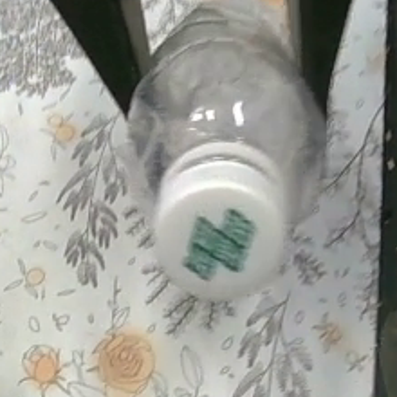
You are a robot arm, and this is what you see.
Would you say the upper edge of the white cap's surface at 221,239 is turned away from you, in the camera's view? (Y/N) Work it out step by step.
Normal (right, down, forward): (-0.07, 0.34, -0.94)
Result: N

